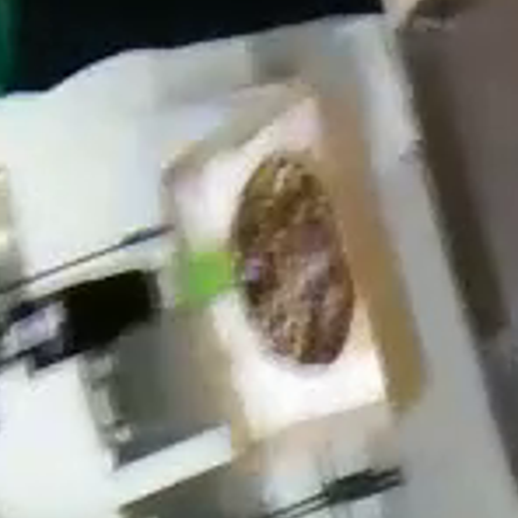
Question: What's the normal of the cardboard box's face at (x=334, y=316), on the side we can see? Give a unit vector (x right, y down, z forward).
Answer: (-0.76, 0.16, -0.63)

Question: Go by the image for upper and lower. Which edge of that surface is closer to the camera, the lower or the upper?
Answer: upper

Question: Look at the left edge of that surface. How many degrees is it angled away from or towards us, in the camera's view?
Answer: 47 deg away

